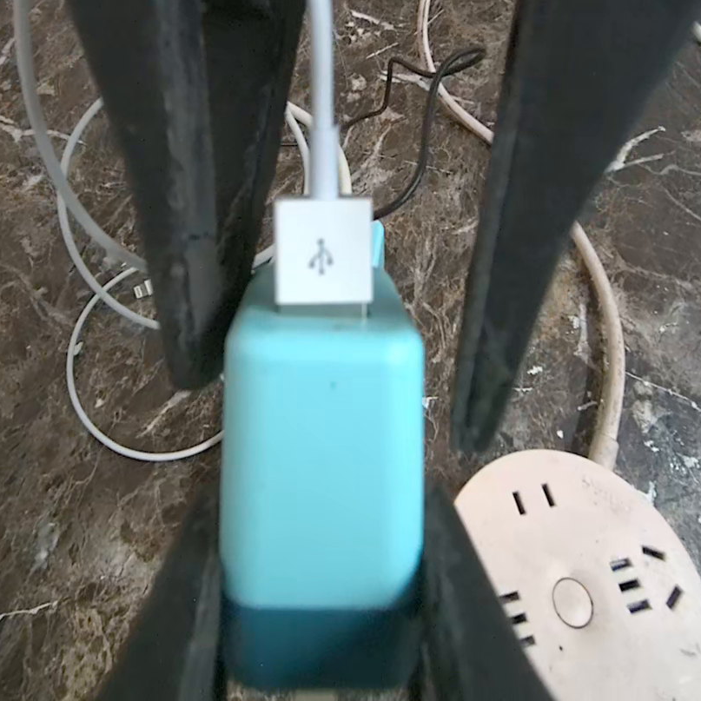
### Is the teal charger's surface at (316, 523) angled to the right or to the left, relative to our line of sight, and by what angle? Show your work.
Normal (right, down, forward): (0.08, 0.30, -0.95)
Result: 1° to the right

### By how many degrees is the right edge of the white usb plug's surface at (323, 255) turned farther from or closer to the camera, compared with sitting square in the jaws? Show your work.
Normal (right, down, forward): (0.10, 0.28, -0.96)
Line between the fingertips: (1.00, -0.01, 0.07)
Result: 2° farther from the camera

